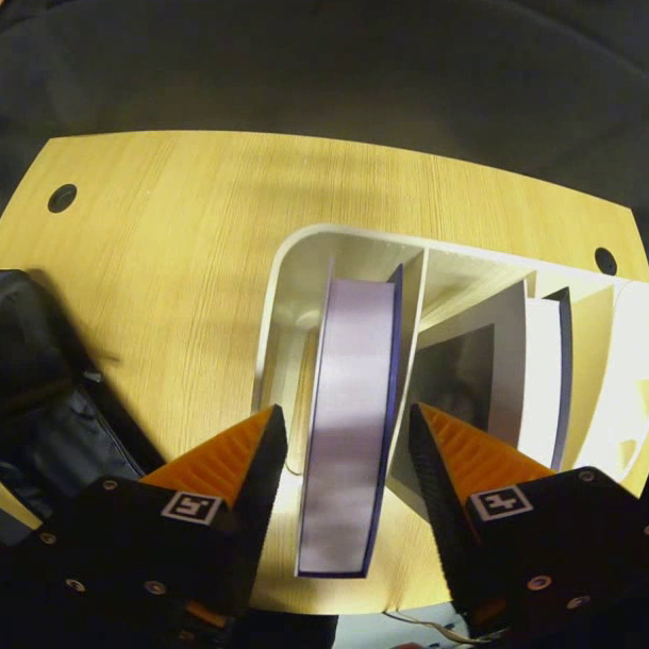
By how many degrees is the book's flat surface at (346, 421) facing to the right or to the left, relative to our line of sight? To the right by 10°
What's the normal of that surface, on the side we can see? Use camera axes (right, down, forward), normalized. (0.11, -0.18, -0.98)
